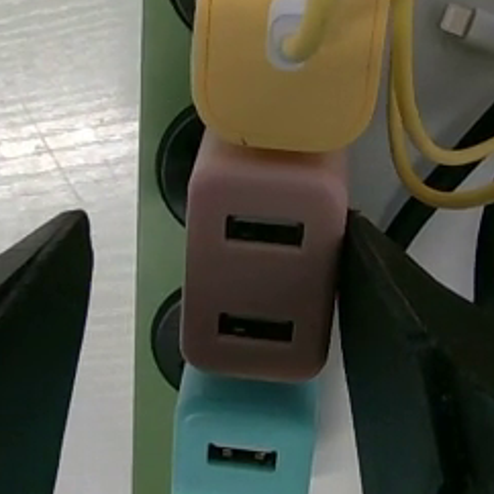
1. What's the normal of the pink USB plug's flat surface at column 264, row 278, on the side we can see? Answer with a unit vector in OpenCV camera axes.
[-0.08, 0.41, -0.91]
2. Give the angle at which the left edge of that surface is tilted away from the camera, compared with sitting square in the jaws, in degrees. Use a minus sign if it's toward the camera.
4
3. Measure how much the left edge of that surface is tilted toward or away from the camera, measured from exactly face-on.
away from the camera by 4 degrees
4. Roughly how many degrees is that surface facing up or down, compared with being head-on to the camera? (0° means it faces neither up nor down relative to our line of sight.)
down by 26 degrees
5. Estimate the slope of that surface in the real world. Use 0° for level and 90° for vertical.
6 degrees
